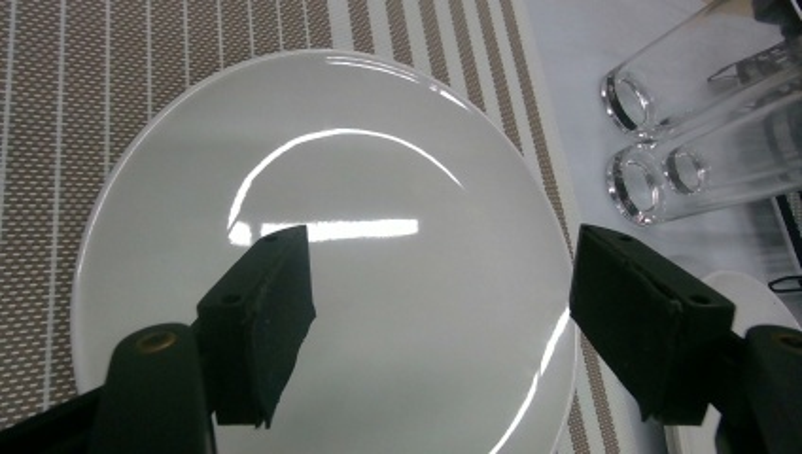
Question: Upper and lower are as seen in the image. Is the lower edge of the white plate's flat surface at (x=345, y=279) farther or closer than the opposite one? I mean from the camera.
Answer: closer

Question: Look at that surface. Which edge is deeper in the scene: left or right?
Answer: the right edge

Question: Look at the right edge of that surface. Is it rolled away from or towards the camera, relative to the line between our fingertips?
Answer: away from the camera

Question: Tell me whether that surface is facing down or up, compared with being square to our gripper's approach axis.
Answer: up

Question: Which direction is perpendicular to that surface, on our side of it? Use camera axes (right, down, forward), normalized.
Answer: [0.46, -0.26, -0.85]

